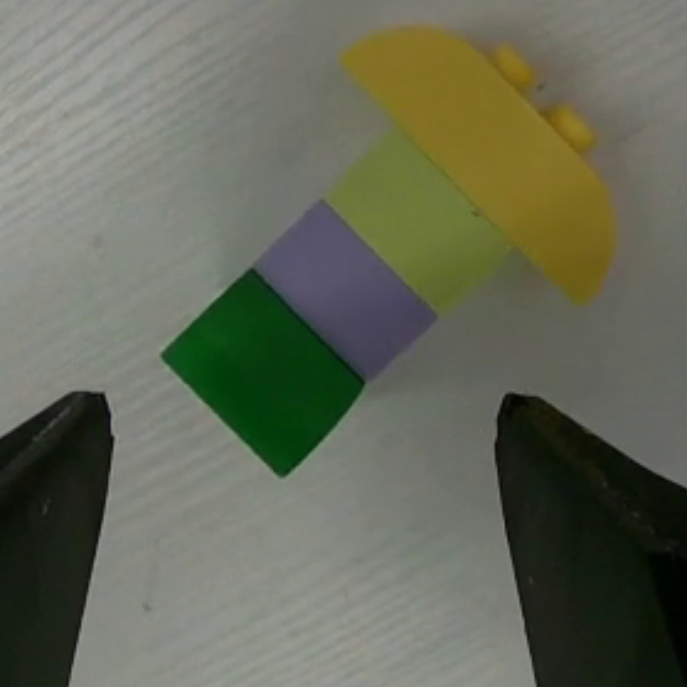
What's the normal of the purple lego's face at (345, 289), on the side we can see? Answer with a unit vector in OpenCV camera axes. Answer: (-0.07, 0.21, -0.98)
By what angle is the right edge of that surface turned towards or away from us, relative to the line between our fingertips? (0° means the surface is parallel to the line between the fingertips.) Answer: 5 degrees towards us.
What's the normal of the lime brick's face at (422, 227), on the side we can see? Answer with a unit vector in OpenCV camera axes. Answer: (-0.11, 0.25, -0.96)
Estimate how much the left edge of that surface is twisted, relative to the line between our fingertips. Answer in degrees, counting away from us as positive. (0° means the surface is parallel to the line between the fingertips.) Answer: 8
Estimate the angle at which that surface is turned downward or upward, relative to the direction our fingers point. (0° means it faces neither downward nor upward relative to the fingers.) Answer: 38 degrees upward.
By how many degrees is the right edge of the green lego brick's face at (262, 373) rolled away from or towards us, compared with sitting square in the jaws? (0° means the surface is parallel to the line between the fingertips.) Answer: 19 degrees away from us.
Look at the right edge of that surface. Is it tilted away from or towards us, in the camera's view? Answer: Away from us.
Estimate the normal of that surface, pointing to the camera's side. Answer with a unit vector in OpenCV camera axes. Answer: (0.35, -0.13, -0.93)
